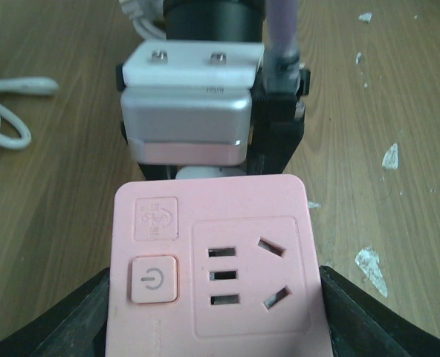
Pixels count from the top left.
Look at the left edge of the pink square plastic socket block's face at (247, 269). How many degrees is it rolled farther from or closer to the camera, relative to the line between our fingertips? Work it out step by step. Normal (right, down, forward): (0.02, -0.32, -0.95)
Line between the fingertips: (1.00, -0.01, 0.00)
Result: 1 degree closer
